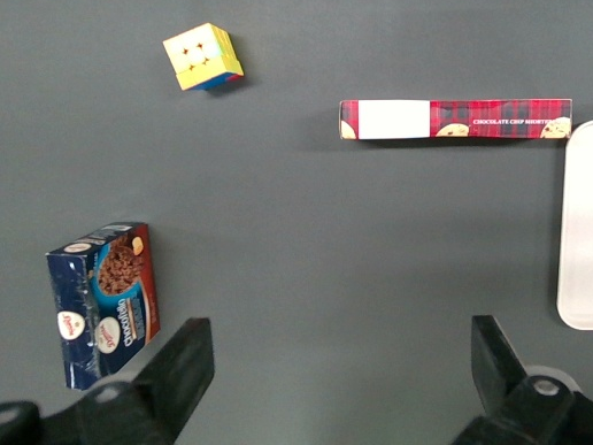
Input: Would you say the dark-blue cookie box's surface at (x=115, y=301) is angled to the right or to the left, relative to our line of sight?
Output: right
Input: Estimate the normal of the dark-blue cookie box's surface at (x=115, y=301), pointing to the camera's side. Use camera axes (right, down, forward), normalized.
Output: (0.95, 0.02, -0.31)
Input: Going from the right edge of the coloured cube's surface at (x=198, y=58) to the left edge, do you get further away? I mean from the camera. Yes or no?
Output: yes
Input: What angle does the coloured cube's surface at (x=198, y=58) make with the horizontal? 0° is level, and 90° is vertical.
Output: 2°
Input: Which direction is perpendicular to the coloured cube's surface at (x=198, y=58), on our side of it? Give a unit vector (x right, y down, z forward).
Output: (-0.23, 0.28, -0.93)
